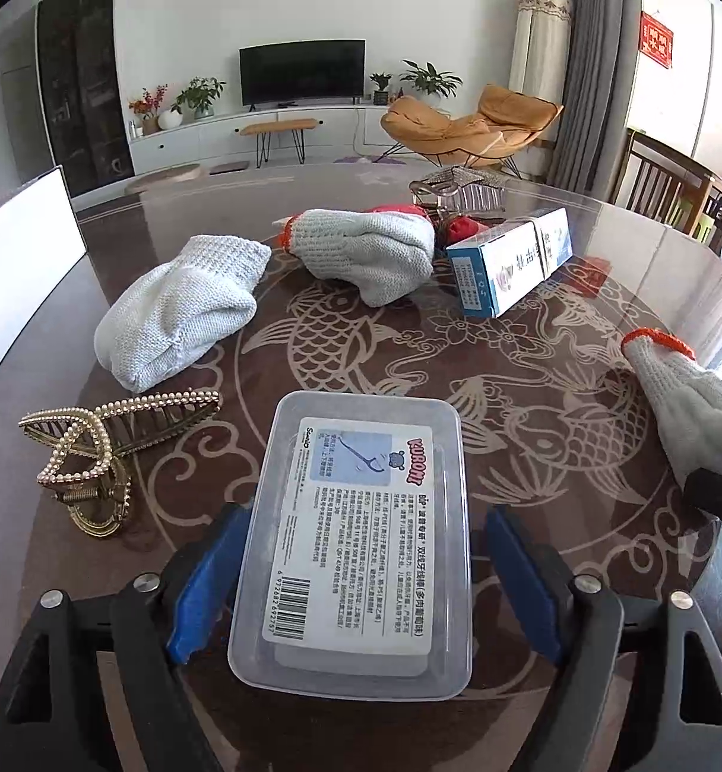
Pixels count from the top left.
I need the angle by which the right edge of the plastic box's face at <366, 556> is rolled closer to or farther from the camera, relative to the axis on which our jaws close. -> Farther by 1 degree.
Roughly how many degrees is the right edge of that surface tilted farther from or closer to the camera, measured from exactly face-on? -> Farther by 2 degrees.
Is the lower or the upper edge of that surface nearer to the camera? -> Lower.
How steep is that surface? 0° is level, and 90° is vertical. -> 2 degrees.
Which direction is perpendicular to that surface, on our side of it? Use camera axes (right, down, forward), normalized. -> x=0.02, y=-0.63, z=-0.78
